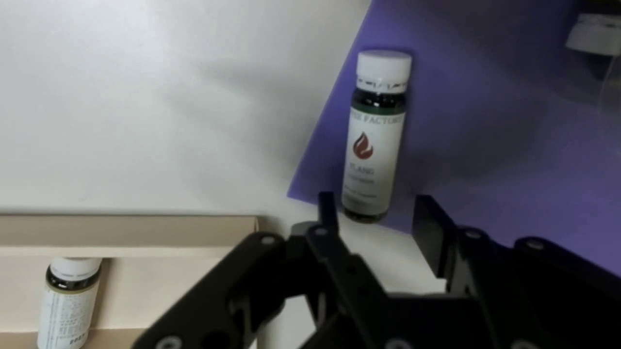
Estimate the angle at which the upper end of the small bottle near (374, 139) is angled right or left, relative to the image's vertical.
6 degrees right
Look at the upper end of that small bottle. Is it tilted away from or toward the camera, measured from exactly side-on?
Toward the camera
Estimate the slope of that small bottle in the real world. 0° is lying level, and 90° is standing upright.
6 degrees
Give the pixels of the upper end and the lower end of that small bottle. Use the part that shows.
(384, 50) and (364, 222)
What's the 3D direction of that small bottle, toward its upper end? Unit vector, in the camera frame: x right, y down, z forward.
[0.04, -0.92, -0.39]
